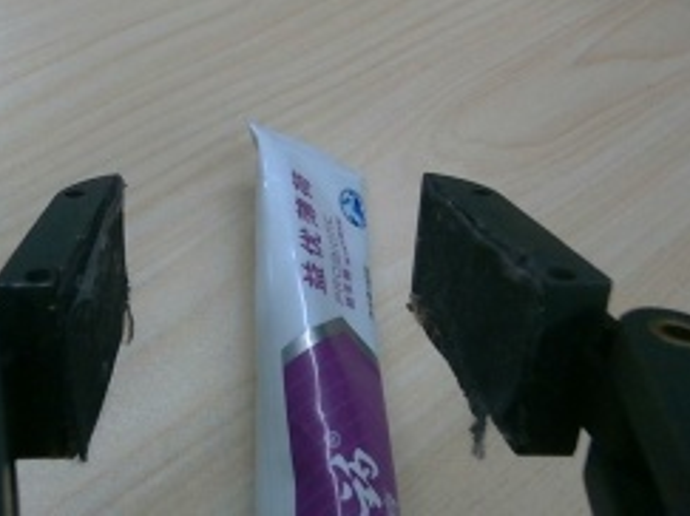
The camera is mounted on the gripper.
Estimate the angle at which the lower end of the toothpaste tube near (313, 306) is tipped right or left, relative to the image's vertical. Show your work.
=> Ends: lower (326, 515); upper (302, 121)
Result: 3 degrees right
